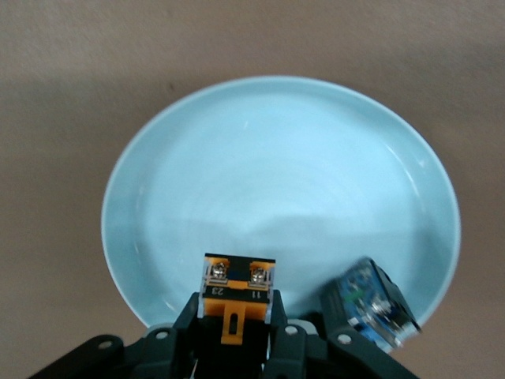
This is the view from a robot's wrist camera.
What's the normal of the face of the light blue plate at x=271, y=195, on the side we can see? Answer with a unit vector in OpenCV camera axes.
[-0.07, 0.39, -0.92]
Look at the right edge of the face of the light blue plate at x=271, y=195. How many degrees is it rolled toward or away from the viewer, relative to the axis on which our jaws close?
Toward by 4°
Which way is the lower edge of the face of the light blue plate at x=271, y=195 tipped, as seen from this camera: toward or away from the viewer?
Away
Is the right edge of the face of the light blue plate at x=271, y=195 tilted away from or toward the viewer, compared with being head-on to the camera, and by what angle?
Toward by 1°
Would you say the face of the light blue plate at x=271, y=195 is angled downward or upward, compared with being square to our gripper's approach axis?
Down
